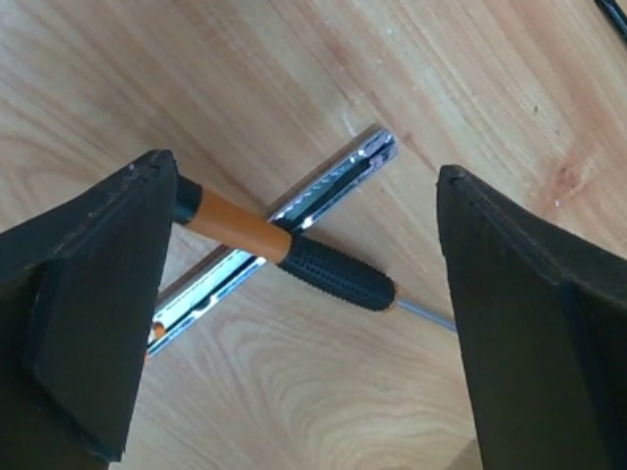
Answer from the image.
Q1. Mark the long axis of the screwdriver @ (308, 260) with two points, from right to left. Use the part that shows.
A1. (455, 328) and (168, 196)

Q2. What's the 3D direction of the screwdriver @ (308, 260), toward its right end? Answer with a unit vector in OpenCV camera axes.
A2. (0.73, 0.35, 0.58)

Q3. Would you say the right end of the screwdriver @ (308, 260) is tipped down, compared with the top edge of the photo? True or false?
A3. true

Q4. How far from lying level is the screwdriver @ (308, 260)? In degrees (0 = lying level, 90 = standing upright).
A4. 7 degrees

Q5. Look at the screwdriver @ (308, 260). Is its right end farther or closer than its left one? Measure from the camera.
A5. farther

